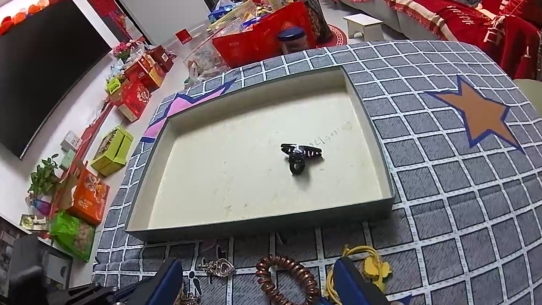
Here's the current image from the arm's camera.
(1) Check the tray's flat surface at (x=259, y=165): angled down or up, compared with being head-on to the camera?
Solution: up
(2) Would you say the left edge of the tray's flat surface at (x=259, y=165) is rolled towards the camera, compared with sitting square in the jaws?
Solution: nope
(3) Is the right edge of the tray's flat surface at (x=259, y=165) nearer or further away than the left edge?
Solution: nearer
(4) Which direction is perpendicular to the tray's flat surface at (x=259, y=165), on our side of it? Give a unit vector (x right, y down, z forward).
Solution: [-0.32, -0.63, -0.71]
